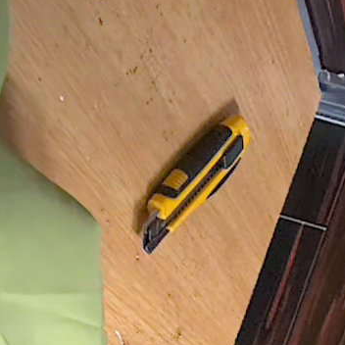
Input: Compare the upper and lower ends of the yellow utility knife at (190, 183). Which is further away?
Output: upper
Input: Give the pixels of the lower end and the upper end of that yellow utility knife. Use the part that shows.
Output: (138, 243) and (244, 120)
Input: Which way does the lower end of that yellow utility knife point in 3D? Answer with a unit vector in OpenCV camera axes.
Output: x=-0.53, y=0.51, z=-0.68
